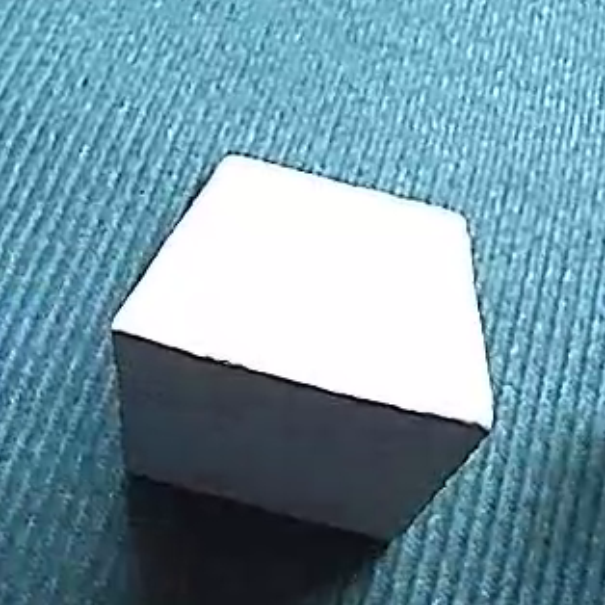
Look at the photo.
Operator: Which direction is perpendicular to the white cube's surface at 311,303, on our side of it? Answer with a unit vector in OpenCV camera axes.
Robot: [0.12, -0.68, -0.72]
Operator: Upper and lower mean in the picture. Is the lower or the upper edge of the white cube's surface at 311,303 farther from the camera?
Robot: The upper edge.
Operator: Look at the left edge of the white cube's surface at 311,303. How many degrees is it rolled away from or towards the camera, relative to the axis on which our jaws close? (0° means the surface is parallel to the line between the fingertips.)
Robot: 6 degrees towards the camera.
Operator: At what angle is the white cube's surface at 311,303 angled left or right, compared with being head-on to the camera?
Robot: 10 degrees right.
